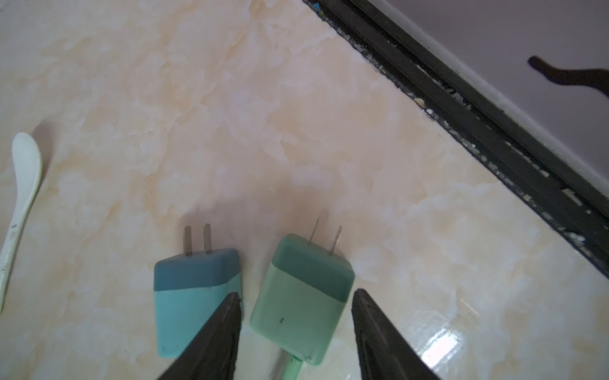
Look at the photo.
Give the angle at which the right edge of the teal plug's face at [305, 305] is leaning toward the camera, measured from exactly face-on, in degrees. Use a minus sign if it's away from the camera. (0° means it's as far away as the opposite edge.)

7

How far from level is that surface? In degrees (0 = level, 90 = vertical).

4 deg

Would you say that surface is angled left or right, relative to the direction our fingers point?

left

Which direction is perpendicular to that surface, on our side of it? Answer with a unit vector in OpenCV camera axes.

[-0.11, -0.02, -0.99]

